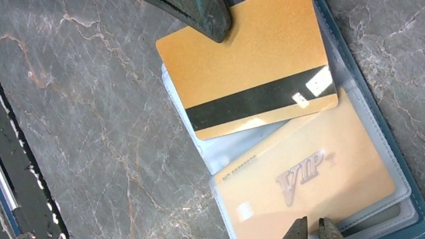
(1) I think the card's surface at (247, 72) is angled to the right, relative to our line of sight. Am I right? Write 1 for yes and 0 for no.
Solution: 0
